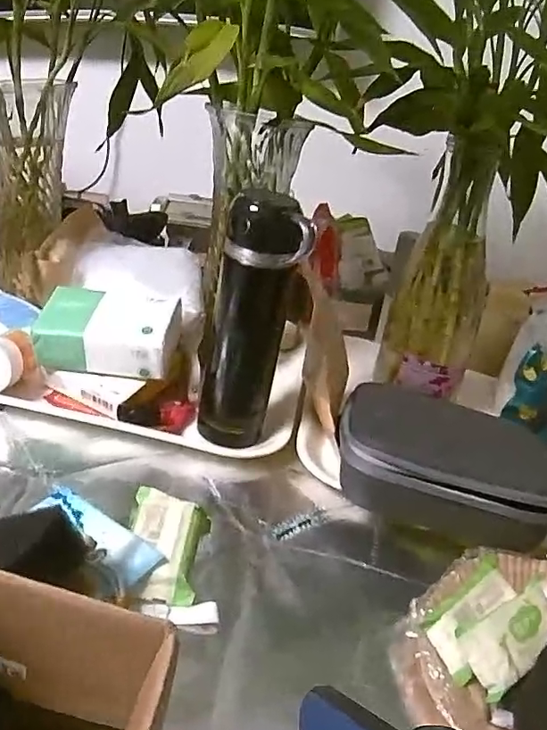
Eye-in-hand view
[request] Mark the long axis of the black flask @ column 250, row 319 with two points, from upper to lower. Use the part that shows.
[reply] column 277, row 192 and column 221, row 445
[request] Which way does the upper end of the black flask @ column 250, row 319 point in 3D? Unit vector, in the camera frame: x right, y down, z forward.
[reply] x=0.23, y=-0.83, z=-0.50
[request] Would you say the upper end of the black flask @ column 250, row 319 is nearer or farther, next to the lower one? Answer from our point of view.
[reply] Nearer
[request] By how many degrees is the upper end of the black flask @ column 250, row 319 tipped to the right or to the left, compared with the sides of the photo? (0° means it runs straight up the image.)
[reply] Right by 13 degrees
